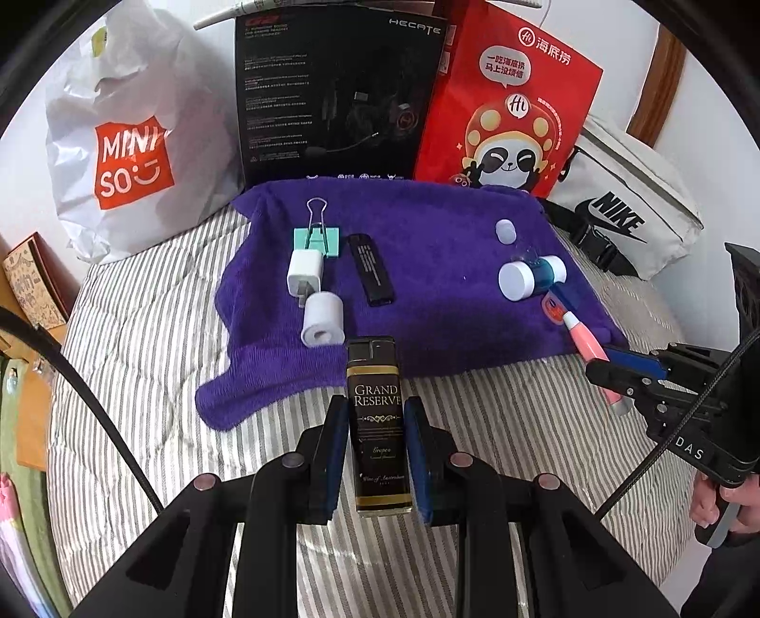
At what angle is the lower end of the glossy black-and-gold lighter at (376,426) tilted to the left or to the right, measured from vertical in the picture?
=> right by 3 degrees
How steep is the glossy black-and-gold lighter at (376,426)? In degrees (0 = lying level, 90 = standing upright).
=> 5 degrees
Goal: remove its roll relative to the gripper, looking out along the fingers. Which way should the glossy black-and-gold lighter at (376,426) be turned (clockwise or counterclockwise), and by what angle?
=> turn it CW by 3 degrees
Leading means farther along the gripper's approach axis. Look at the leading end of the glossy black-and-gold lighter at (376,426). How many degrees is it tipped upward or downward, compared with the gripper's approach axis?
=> up by 48 degrees
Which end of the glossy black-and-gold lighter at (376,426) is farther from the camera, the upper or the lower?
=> upper
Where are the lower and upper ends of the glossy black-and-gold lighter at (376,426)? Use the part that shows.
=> (381,515) and (372,336)
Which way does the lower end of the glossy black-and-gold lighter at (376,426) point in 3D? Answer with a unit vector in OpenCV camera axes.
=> [0.05, 0.86, -0.51]
